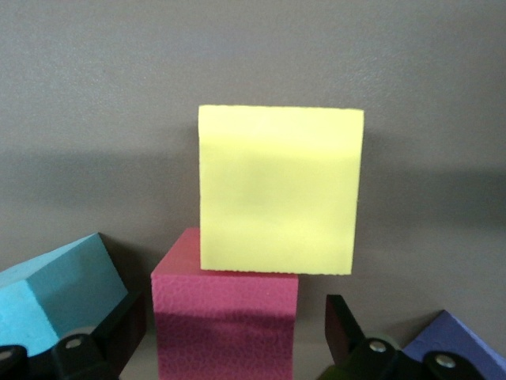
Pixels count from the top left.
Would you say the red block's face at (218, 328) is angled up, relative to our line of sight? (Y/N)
N

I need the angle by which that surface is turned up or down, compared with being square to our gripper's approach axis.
7 deg down

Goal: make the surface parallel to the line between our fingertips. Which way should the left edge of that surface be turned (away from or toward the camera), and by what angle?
Turn it 1 deg toward the camera

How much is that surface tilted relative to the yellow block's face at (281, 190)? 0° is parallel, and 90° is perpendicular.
1 deg

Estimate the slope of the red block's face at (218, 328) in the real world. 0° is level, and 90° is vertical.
0 deg

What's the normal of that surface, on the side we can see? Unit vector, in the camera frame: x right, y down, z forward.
[-0.03, 0.19, -0.98]

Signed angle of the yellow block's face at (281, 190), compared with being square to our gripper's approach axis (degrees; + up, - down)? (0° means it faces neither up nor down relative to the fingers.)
-5

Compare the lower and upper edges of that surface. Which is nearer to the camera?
Upper

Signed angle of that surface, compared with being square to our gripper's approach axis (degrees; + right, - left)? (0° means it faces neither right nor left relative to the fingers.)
-1

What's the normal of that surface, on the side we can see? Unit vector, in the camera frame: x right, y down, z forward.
[-0.03, 0.17, -0.99]

